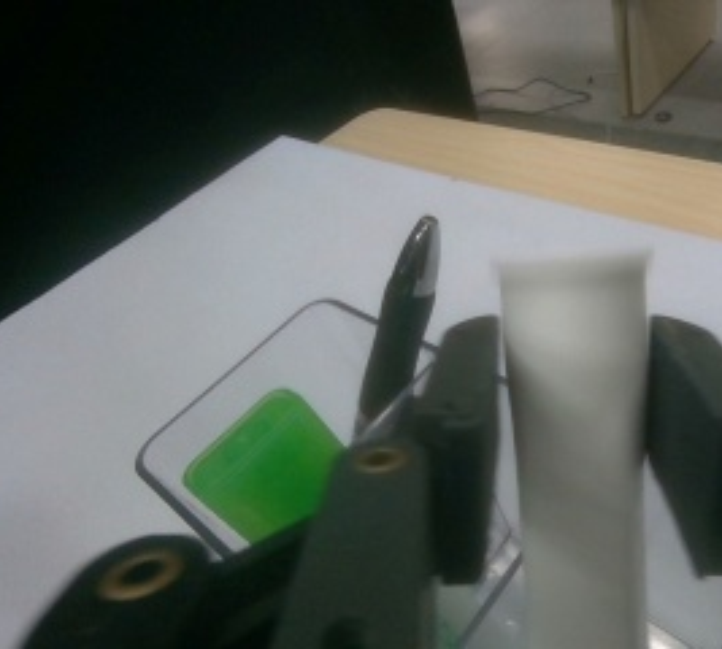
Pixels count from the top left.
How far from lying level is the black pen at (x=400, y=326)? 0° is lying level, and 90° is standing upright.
54 degrees
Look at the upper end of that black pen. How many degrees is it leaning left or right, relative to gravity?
36 degrees right
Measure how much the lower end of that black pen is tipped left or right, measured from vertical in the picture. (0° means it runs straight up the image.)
17 degrees left
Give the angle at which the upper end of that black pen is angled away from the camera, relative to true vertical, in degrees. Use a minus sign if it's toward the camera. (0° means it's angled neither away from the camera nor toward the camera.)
4
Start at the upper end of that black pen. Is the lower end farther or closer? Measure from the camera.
farther
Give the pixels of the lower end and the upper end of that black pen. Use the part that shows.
(x=366, y=438) and (x=433, y=217)
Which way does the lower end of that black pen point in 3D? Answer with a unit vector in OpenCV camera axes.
x=-0.22, y=0.85, z=0.49
